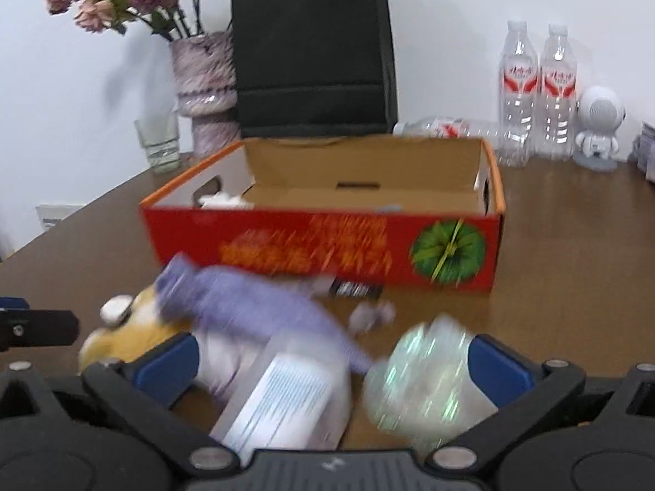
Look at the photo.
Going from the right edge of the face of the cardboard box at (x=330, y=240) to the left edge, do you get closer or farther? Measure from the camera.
farther

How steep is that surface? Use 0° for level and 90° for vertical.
88 degrees

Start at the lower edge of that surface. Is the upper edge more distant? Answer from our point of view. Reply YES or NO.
NO

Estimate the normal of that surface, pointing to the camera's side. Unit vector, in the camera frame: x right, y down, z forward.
(-0.27, 0.52, -0.81)

